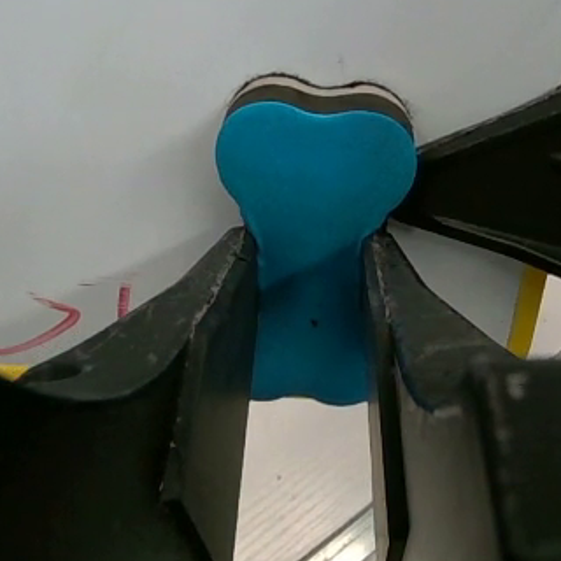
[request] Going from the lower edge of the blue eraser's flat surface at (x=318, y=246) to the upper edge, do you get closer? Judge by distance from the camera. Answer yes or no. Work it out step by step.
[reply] Normal (right, down, forward): (-0.07, 0.52, -0.85)
Result: Yes.
